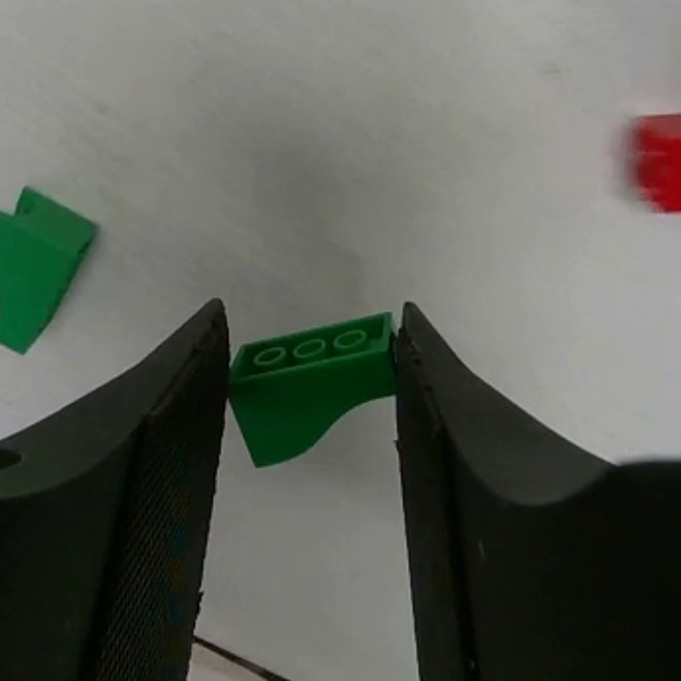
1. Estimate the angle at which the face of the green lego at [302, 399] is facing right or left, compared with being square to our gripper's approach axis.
left by 1°
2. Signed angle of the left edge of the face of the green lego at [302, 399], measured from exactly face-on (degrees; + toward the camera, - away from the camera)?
-5
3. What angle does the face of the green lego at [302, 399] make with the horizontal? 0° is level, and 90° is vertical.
3°
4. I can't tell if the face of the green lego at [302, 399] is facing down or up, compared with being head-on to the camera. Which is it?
down
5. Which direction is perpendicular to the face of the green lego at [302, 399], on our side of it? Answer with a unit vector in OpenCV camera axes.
[-0.03, 0.50, -0.87]
